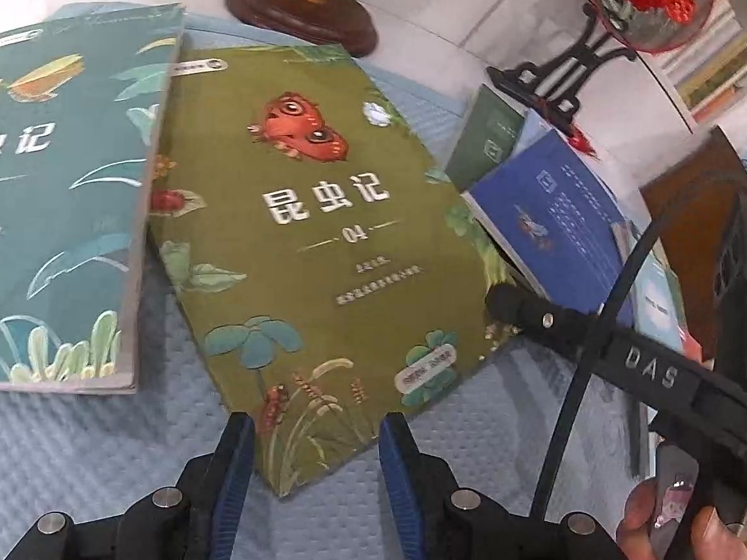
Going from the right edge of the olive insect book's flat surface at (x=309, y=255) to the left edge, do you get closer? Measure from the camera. yes
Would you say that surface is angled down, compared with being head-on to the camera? no
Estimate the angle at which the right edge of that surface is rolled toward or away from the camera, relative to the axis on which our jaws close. away by 19°
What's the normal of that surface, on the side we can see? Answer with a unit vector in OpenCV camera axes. (0.46, -0.41, -0.79)
